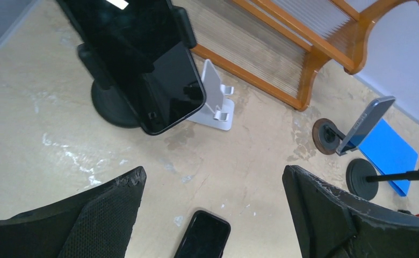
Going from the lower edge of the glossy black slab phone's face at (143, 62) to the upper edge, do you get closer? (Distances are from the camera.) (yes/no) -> yes
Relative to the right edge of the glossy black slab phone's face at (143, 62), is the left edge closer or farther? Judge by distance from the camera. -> closer
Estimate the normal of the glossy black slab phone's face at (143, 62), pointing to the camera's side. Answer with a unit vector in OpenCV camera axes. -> (0.49, 0.44, -0.75)
